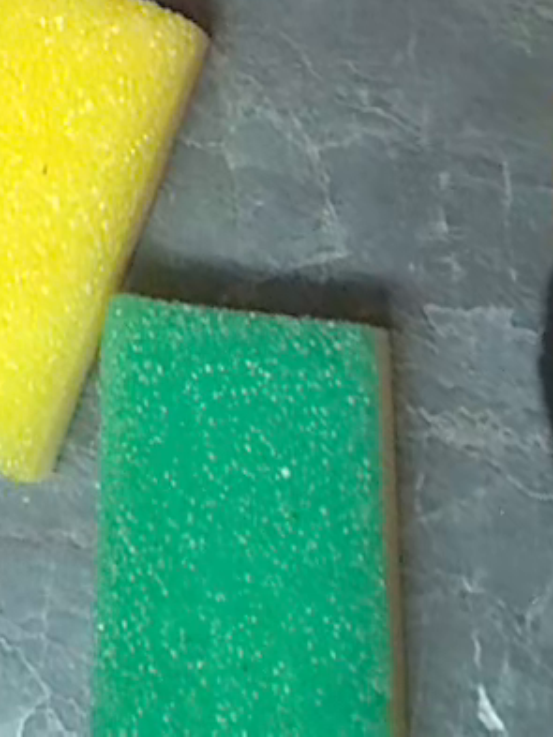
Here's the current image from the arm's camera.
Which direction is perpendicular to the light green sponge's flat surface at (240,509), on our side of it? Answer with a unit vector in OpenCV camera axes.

(-0.17, 0.02, -0.98)

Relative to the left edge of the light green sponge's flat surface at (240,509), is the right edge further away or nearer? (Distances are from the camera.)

nearer

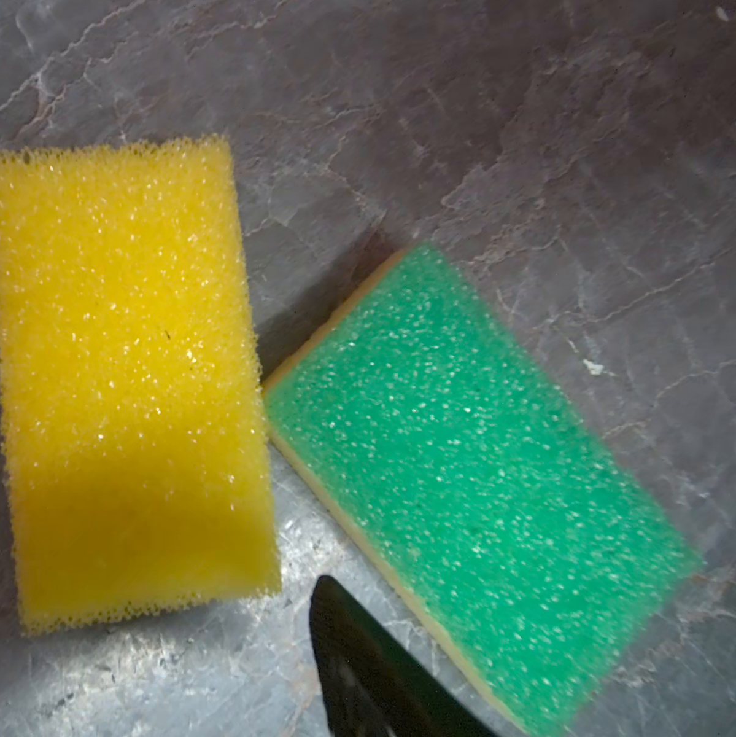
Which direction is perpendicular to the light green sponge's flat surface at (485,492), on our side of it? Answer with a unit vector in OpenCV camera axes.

(0.53, -0.06, -0.84)

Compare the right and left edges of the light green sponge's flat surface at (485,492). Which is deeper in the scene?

right

